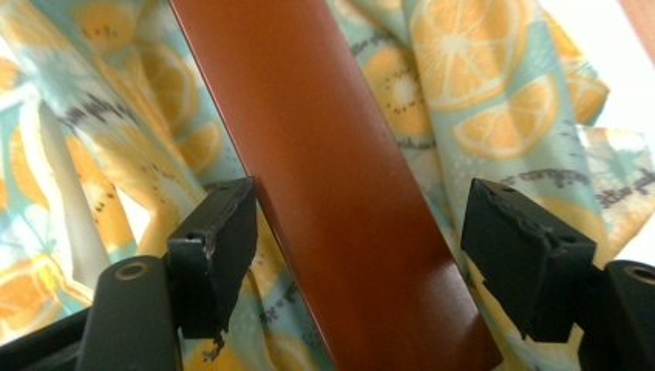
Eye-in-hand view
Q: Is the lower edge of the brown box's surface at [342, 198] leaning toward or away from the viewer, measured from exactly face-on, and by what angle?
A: Toward by 4°
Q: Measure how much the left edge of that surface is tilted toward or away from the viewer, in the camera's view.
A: Toward by 7°
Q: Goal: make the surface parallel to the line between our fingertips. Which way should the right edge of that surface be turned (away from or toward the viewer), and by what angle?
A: Turn it toward the viewer by 4°
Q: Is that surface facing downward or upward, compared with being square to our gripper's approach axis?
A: Up
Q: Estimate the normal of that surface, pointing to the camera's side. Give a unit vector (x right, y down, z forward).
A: x=0.08, y=-0.10, z=-0.99
